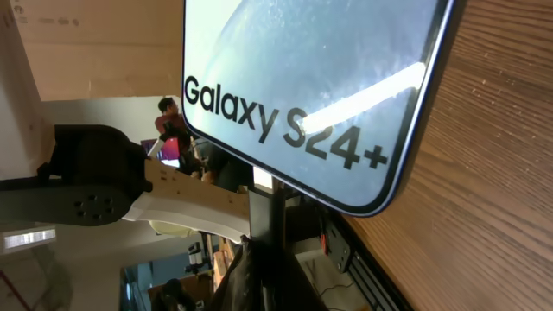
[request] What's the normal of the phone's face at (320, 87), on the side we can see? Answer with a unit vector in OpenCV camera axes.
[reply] x=-0.62, y=0.13, z=-0.77
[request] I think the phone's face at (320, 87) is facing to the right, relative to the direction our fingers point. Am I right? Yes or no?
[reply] no
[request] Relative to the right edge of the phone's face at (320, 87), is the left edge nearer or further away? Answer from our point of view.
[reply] further away
